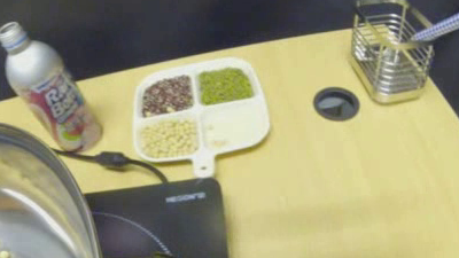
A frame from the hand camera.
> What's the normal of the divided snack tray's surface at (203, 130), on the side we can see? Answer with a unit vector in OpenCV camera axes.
x=-0.18, y=-0.64, z=-0.75
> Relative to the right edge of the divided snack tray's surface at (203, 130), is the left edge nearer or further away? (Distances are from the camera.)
further away
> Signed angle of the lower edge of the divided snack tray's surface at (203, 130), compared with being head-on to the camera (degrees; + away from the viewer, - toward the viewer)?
-41
